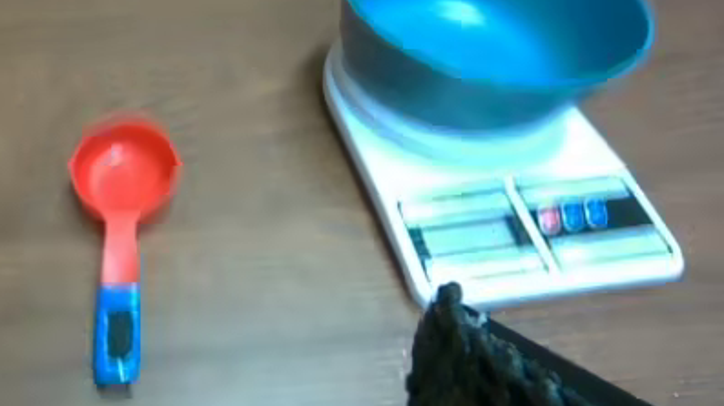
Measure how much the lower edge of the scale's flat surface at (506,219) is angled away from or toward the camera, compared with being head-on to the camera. Toward by 31 degrees
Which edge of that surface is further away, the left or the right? Right
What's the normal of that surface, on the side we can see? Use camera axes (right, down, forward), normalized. [0.29, -0.47, -0.84]
